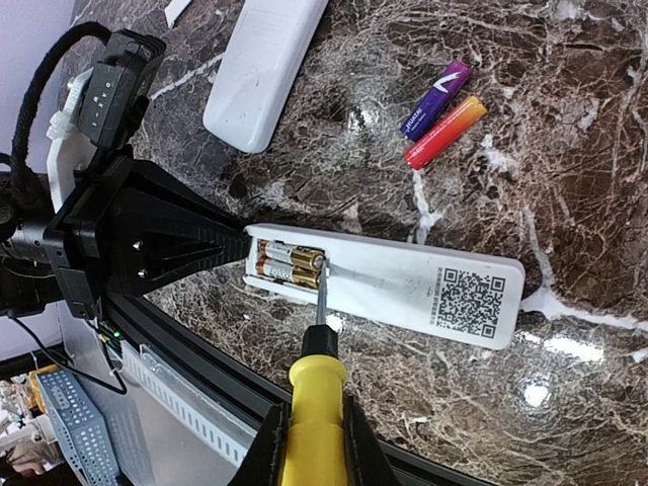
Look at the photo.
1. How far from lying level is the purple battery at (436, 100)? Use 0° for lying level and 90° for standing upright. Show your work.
Ends: upper (464, 63); lower (408, 137)
Axis, lower to upper (right, down, forward): x=0.53, y=-0.70, z=-0.48
Up: x=-0.53, y=0.14, z=-0.84
Result: 1°
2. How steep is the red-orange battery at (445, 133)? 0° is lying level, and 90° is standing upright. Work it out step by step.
Ends: right (480, 102); left (410, 164)
Axis, left to right (right, down, forward): x=0.65, y=-0.57, z=-0.51
Up: x=-0.53, y=0.14, z=-0.84
Result: 0°
